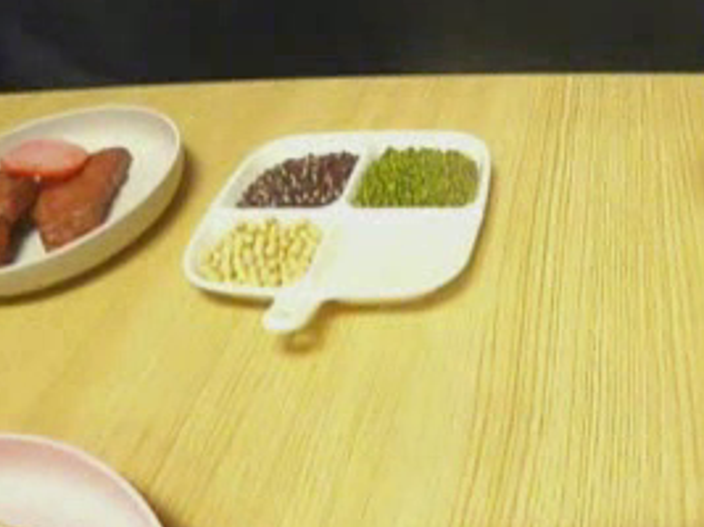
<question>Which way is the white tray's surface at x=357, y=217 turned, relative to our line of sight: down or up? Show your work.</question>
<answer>Normal (right, down, forward): [-0.21, -0.76, -0.61]
Result: up</answer>
